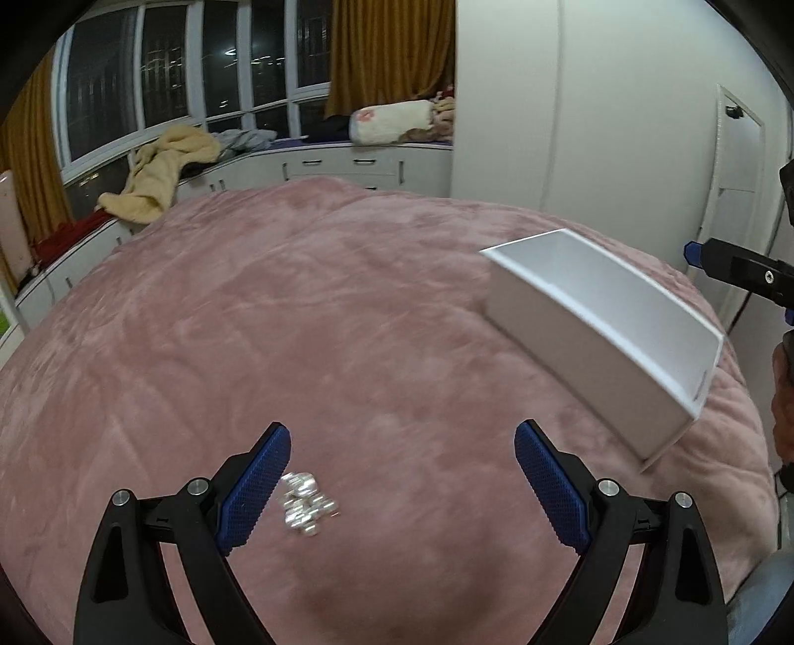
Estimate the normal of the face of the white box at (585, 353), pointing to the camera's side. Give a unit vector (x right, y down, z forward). x=-0.86, y=0.43, z=-0.26
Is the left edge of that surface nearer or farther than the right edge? Farther.
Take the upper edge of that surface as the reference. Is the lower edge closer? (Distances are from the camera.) No.
